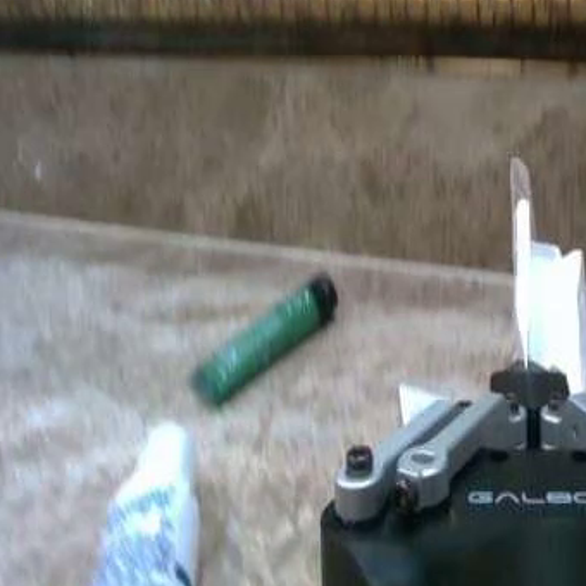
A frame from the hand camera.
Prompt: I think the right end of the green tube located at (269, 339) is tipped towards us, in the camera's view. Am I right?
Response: No.

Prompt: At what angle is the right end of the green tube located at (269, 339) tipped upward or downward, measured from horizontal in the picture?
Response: Upward by 36°.

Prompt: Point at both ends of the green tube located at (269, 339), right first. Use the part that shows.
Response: (335, 290) and (196, 393)

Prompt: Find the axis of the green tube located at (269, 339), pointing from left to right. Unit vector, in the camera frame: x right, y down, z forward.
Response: [0.81, -0.44, 0.38]

